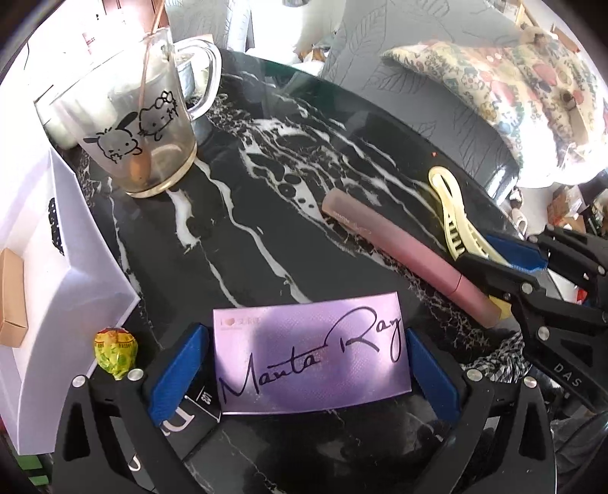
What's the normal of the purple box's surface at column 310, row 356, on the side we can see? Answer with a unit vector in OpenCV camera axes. [0.04, -0.39, -0.92]
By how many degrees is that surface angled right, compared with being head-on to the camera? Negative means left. 4
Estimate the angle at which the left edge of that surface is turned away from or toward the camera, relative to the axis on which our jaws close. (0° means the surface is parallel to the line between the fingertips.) toward by 1°
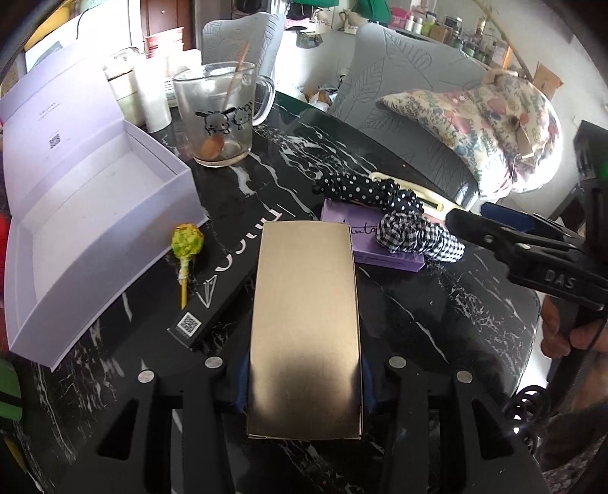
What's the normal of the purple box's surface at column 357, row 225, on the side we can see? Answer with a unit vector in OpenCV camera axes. [0.07, -0.54, -0.84]
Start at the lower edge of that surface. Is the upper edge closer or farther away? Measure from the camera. farther away
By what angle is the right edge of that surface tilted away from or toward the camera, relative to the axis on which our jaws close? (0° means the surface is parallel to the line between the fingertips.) away by 3°
